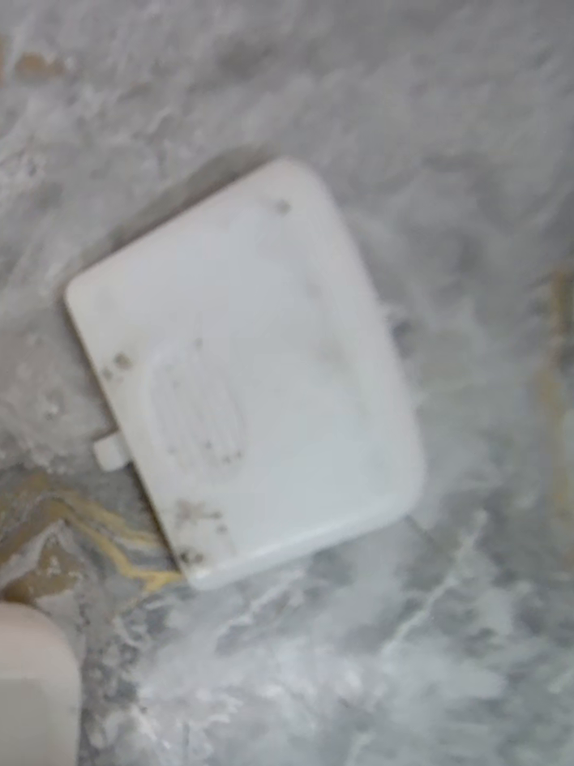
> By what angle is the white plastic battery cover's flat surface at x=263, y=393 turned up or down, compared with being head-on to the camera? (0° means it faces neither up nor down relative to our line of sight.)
down by 5 degrees
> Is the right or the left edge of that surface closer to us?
the left edge
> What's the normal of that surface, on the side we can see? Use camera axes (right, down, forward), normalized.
[0.40, 0.07, -0.92]
